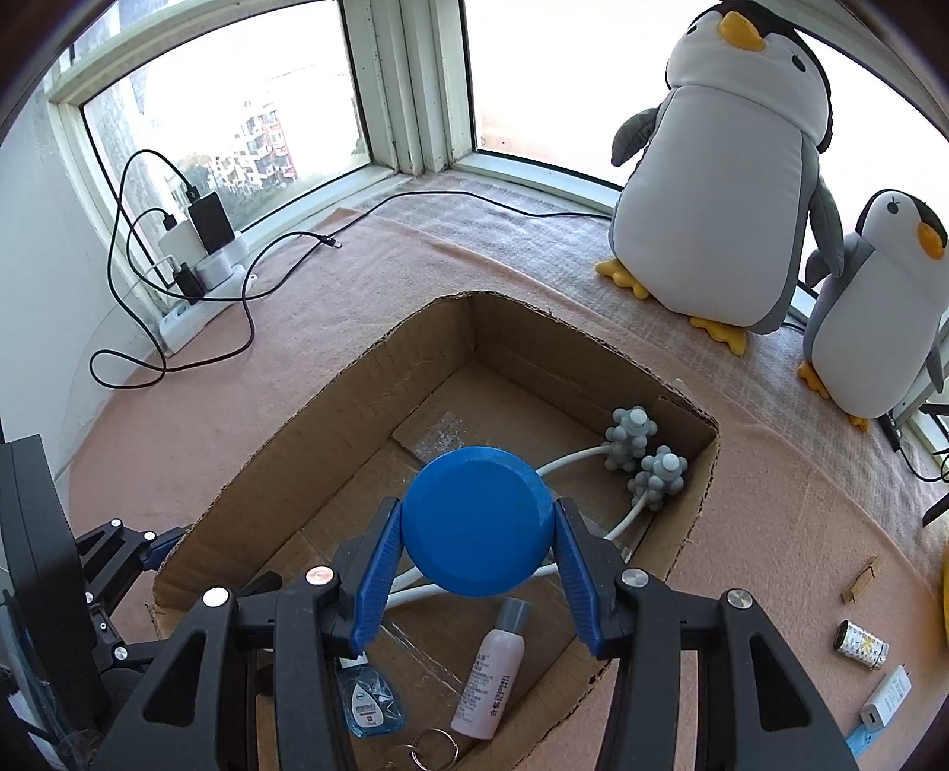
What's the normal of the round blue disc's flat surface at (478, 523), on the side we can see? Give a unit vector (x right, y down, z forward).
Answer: x=-0.04, y=-0.30, z=-0.95
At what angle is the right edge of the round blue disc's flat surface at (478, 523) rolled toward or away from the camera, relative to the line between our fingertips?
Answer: Toward the camera by 2°.
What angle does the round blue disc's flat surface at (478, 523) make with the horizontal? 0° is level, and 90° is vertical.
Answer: 19°.
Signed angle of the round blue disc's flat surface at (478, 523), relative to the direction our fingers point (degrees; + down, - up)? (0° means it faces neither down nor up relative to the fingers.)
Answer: -28
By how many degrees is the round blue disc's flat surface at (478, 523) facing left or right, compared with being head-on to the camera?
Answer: Left by 1°.
